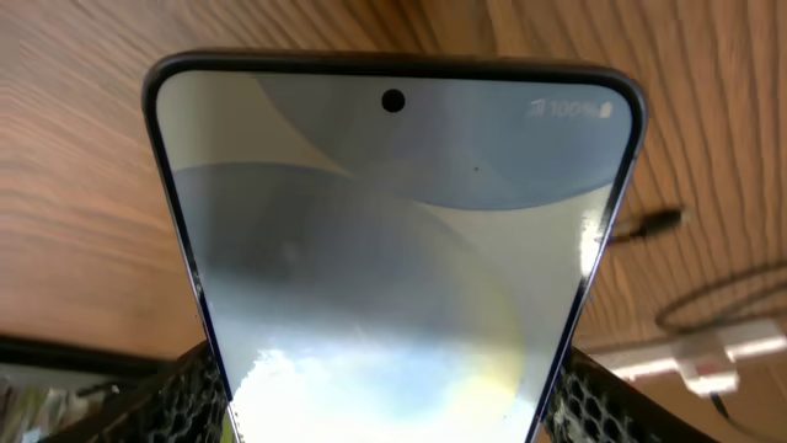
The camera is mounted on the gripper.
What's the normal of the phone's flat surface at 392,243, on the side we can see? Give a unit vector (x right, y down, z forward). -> (-0.02, 0.47, -0.88)
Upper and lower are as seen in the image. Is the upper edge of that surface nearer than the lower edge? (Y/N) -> Y
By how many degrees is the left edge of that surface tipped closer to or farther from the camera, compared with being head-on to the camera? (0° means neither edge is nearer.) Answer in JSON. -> {"direction": "farther", "degrees": 2}
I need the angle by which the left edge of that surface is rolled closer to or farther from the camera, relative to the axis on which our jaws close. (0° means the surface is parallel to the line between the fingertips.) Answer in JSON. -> {"direction": "farther", "degrees": 1}
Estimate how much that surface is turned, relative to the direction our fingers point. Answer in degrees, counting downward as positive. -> 2
